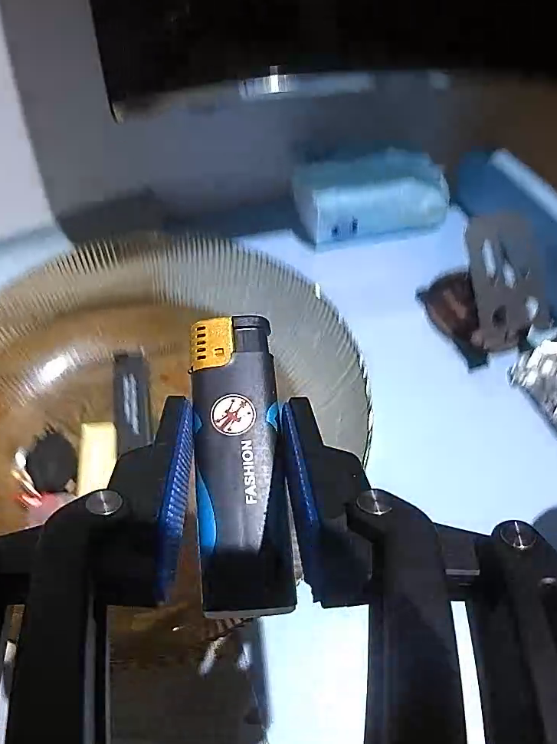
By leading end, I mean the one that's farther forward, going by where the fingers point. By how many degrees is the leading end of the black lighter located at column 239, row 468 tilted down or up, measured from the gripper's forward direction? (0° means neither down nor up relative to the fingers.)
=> up by 39°
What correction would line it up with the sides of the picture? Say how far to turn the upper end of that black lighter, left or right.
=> turn it right by 3°
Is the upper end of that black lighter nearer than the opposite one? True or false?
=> false
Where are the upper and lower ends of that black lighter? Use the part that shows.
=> column 230, row 316 and column 248, row 617
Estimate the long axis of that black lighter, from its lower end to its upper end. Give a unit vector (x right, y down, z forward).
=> (-0.10, -0.89, 0.44)
